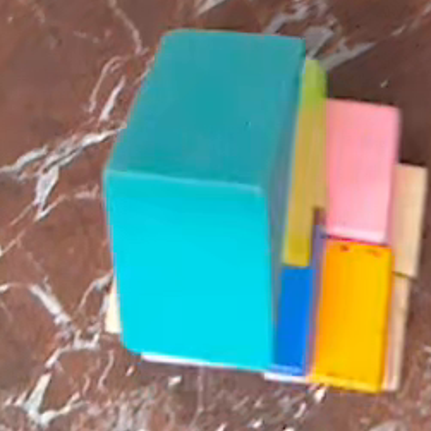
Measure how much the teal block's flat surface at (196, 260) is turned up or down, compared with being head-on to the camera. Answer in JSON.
{"direction": "down", "degrees": 47}
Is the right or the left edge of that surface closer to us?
the right edge
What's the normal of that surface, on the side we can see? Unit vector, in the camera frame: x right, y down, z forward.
(-0.22, 0.69, -0.69)
